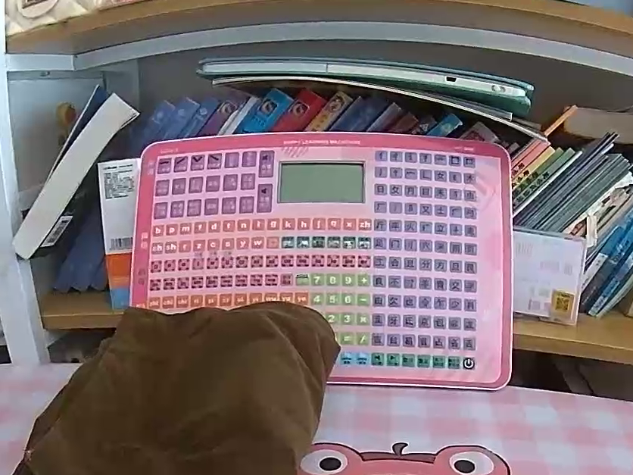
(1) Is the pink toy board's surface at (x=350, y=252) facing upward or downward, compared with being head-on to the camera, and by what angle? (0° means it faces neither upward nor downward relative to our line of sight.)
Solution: 13° upward
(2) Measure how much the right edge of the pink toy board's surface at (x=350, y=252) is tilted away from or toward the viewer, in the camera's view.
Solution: 0°
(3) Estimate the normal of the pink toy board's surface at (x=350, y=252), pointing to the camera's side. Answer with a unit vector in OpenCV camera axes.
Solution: x=-0.06, y=-0.25, z=-0.97
